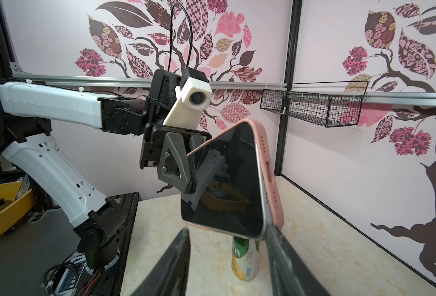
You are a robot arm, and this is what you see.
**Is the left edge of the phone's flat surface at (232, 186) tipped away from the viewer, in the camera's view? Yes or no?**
yes

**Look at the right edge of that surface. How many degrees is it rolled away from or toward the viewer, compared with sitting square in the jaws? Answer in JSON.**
{"direction": "toward", "degrees": 59}

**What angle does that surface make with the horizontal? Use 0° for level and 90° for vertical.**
78°

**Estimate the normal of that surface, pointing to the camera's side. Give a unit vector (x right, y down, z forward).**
x=-0.88, y=-0.08, z=-0.46

